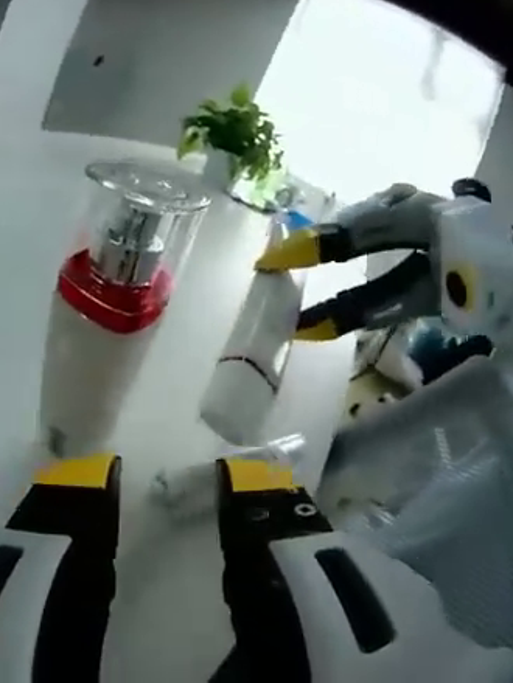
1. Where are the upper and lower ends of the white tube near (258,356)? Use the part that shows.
(278,267) and (234,444)
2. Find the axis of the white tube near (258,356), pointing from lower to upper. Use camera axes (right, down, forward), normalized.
(0.21, -0.82, 0.53)
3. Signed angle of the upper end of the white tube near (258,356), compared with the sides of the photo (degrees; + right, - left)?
14
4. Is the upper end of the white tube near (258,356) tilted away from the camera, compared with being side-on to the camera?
Yes.
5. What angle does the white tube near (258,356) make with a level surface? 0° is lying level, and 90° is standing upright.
26°.
